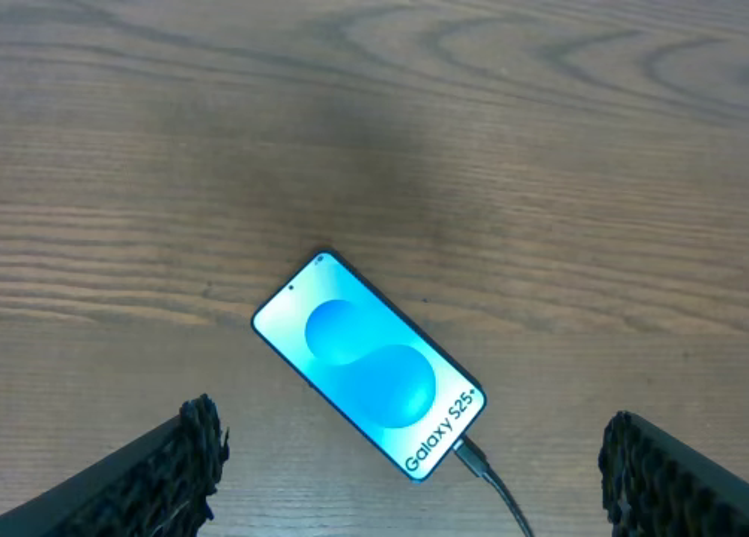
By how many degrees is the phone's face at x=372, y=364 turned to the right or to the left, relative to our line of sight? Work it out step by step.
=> Normal (right, down, forward): x=0.04, y=-0.25, z=-0.97
Result: 2° to the right.
